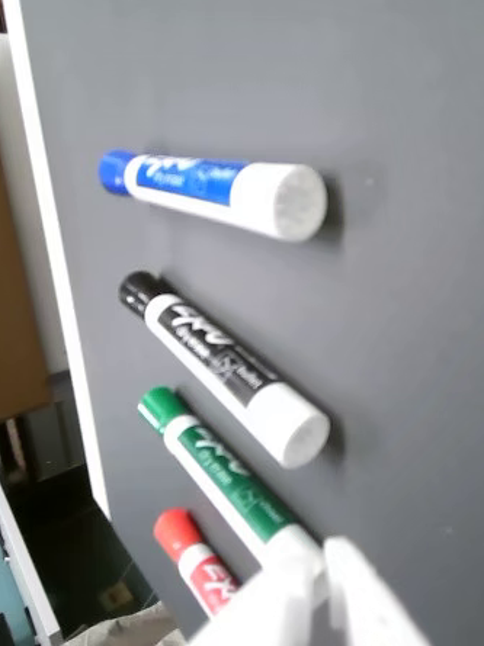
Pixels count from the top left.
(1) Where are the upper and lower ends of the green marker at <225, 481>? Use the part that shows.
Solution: <148, 391> and <309, 578>
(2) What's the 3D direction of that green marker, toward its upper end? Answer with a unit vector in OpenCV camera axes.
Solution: x=-0.57, y=-0.43, z=0.70
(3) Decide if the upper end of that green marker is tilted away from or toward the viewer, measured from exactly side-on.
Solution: away
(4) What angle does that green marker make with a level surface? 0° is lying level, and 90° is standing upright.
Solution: 2 deg
